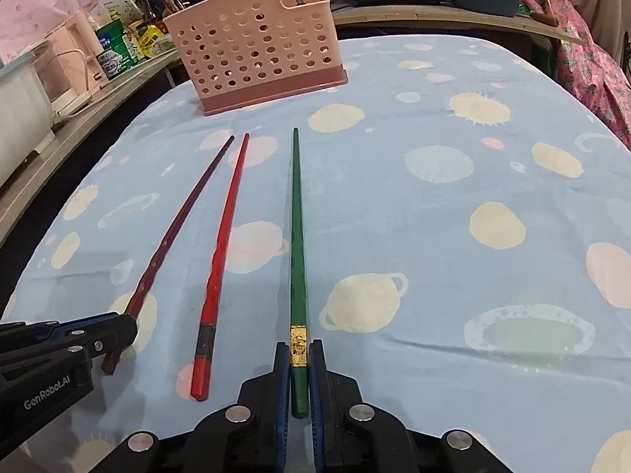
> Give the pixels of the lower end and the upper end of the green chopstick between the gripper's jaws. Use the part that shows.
(300, 418) and (296, 128)
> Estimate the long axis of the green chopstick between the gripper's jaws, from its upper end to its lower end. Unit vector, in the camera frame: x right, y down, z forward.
x=0.05, y=0.66, z=-0.75
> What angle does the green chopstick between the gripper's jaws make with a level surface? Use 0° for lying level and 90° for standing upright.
5 deg
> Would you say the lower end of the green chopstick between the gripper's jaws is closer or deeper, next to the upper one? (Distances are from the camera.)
closer
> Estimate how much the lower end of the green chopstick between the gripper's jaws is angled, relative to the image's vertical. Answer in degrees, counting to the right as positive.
1
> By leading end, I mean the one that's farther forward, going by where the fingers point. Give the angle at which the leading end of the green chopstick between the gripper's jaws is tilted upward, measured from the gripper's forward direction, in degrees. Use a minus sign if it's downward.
33
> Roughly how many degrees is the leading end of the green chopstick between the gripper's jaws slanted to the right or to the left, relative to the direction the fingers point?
1 deg to the left
